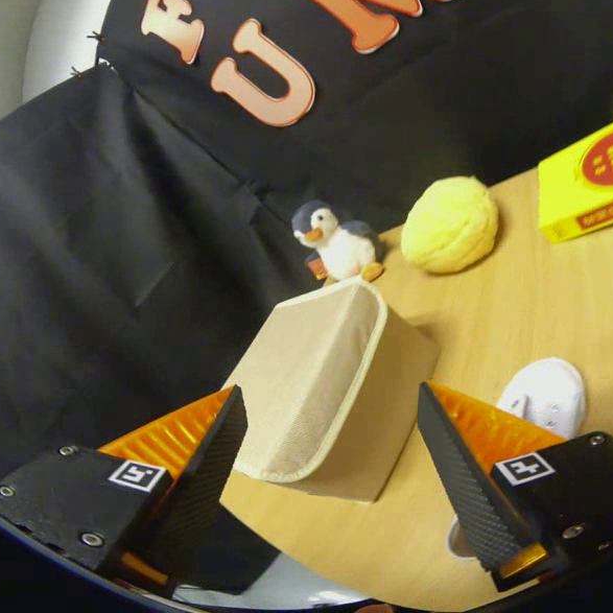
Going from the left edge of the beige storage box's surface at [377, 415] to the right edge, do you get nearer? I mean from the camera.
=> Nope.
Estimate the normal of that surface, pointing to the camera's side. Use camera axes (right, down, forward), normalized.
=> x=0.61, y=-0.13, z=-0.79
